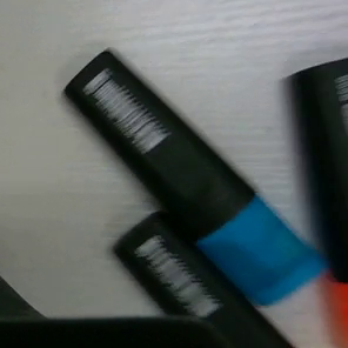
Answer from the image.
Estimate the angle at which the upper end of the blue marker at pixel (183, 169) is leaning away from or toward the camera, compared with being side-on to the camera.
7° toward the camera
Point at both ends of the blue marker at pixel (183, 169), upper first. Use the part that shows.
(86, 66) and (294, 290)
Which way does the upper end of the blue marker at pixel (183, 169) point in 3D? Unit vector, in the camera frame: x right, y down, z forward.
[-0.65, -0.75, -0.12]
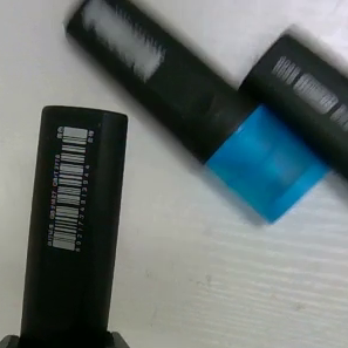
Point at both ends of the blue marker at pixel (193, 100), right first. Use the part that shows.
(301, 197) and (81, 0)
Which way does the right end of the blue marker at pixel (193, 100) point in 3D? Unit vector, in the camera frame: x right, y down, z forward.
[0.74, 0.67, -0.03]
